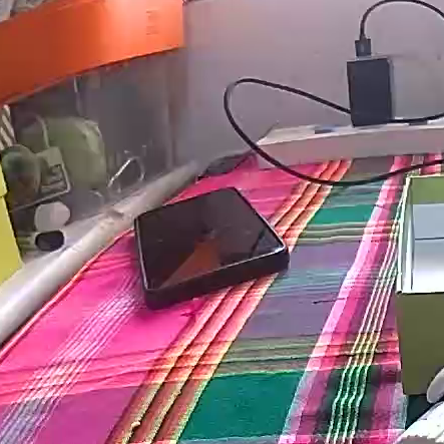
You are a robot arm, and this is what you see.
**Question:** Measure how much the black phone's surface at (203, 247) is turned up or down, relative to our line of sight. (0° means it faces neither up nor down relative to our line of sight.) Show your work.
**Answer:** Normal (right, down, forward): x=-0.20, y=-0.93, z=-0.30
Result: 70° up.

